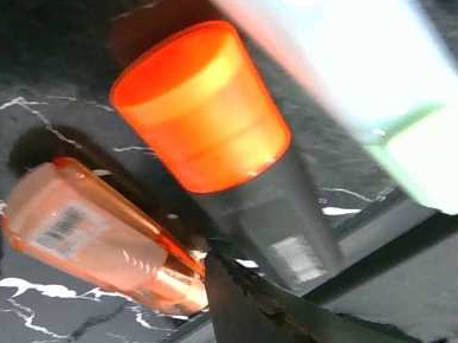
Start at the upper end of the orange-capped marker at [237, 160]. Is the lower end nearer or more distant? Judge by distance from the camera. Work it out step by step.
Ends: lower [317, 284]; upper [160, 42]
Axis, upper to lower (right, down, forward): [0.36, 0.54, 0.76]
Result: more distant
